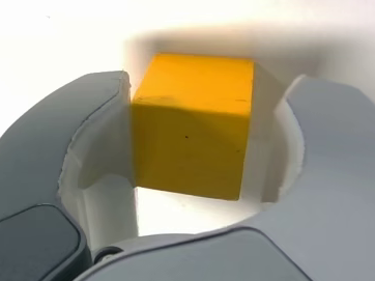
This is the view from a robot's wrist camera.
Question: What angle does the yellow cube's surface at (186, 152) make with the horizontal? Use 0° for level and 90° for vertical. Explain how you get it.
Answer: Normal (right, down, forward): x=-0.09, y=0.41, z=-0.91
Up: x=-0.16, y=0.60, z=-0.78
Result: 14°

